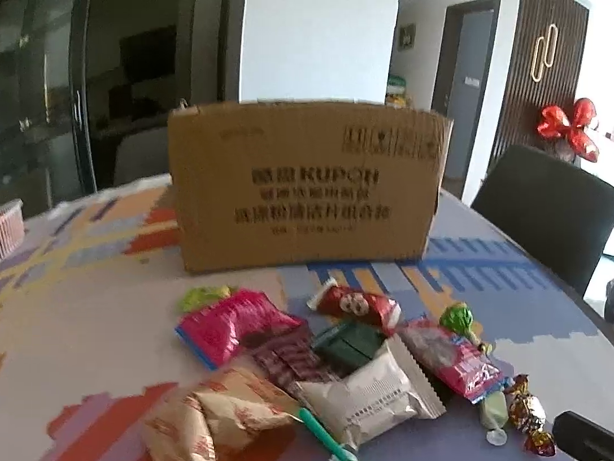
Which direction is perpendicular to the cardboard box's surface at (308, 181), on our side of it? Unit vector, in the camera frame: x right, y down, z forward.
(0.11, 0.41, -0.91)
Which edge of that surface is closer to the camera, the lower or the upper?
The upper edge
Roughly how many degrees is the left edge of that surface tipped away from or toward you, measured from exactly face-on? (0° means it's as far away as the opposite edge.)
7 deg toward me
